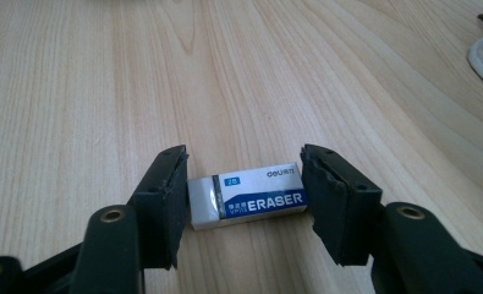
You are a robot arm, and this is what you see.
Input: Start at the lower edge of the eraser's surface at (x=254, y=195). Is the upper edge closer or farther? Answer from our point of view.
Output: Farther
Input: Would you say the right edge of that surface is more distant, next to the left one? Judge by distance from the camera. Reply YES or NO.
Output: YES
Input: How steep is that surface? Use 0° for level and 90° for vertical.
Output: 5 deg
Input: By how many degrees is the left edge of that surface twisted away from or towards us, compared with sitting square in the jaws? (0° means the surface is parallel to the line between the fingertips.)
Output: Towards us by 1 deg
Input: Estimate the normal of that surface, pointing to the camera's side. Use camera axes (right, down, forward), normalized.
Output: x=0.09, y=-0.42, z=-0.90
